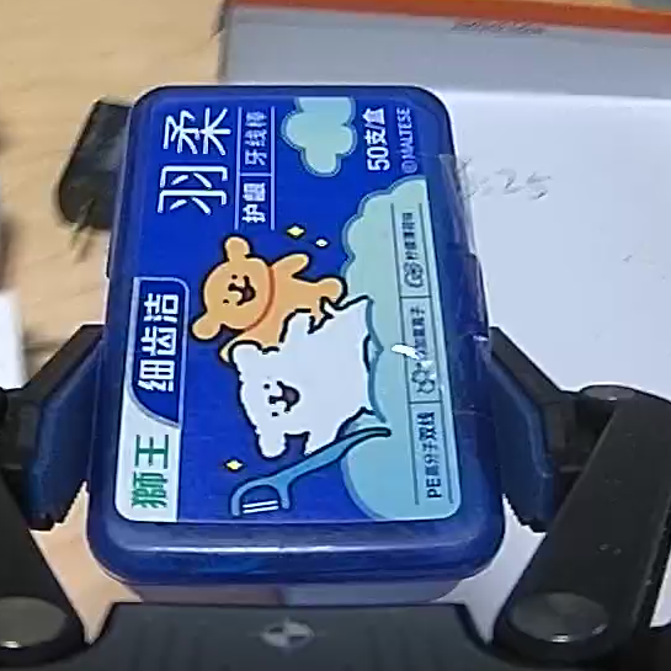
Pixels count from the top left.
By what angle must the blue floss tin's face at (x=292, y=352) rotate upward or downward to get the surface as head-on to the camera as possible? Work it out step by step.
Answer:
Normal (right, down, forward): x=0.05, y=-0.49, z=-0.87
Result: Turn it 28 degrees downward
